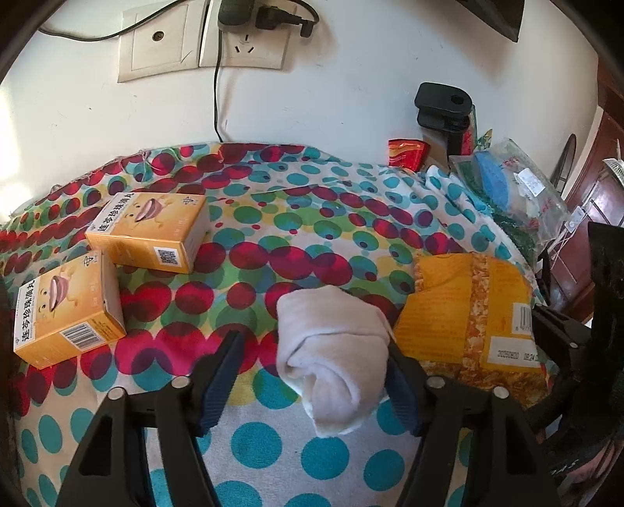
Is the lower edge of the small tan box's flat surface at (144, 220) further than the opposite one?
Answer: no
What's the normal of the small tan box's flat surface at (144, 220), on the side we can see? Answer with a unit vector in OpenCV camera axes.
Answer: (0.21, -0.68, -0.70)
